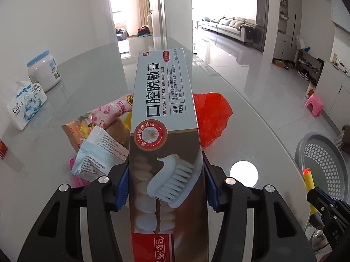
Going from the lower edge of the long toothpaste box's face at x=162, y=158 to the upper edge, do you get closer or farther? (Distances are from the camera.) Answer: Farther
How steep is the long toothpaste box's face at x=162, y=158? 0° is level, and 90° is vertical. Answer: 18°
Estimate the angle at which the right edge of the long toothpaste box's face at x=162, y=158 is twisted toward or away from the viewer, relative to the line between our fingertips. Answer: 6° toward the viewer
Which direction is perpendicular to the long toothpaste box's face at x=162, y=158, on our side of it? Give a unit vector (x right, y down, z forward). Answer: (-0.04, -0.39, -0.92)
